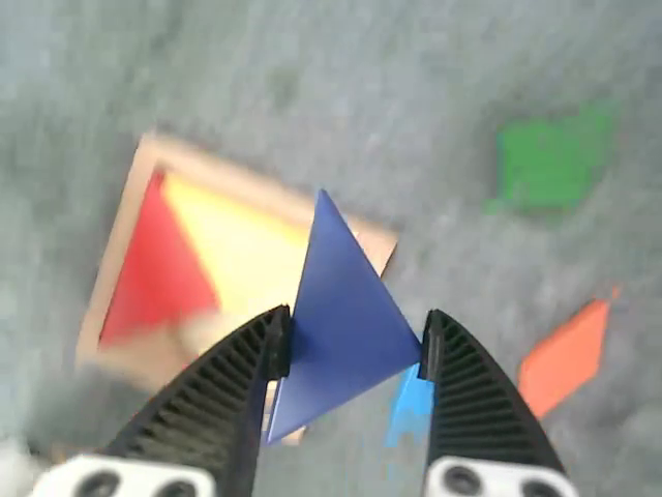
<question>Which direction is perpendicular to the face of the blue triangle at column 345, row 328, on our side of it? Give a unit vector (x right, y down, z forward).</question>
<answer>(-0.11, 0.03, -0.99)</answer>
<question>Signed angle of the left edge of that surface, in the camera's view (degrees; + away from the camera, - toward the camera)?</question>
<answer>5</answer>
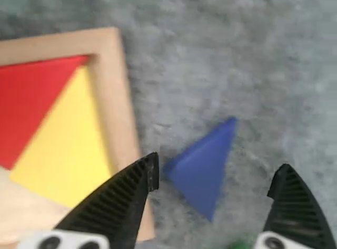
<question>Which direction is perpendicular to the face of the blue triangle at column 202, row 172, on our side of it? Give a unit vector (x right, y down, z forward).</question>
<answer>(0.21, 0.38, -0.90)</answer>
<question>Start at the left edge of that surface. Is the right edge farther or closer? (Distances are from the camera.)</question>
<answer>Farther</answer>
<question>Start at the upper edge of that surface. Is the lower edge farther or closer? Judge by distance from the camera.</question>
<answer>Farther</answer>
